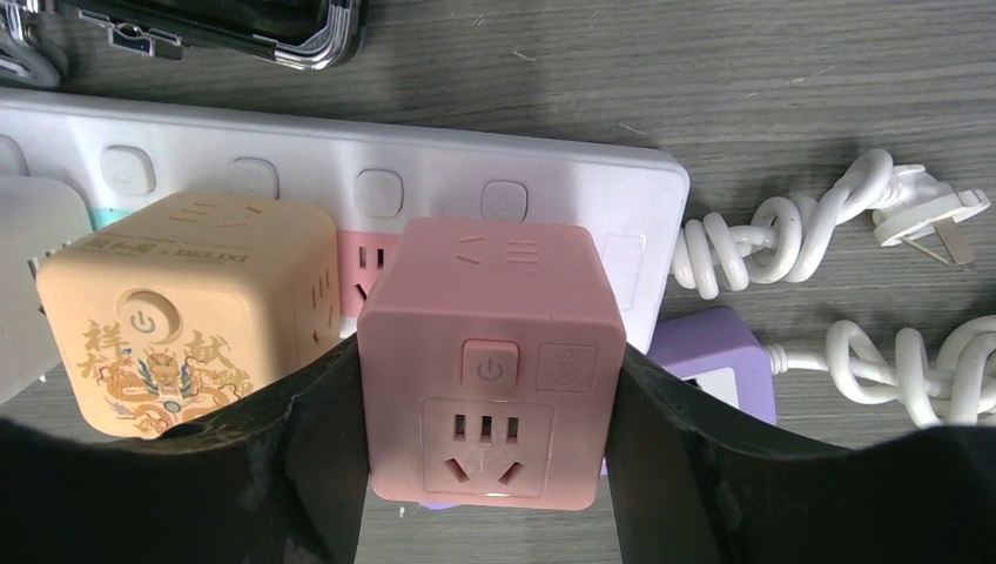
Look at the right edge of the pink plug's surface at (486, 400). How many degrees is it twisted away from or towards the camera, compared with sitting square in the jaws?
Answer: towards the camera by 1 deg
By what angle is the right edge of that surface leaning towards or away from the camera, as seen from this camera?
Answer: towards the camera by 3 deg
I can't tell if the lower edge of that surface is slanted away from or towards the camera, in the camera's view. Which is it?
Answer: away from the camera
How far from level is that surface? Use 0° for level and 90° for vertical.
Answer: 2 deg
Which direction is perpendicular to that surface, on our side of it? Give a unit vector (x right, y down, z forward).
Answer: (-0.03, 0.39, -0.92)
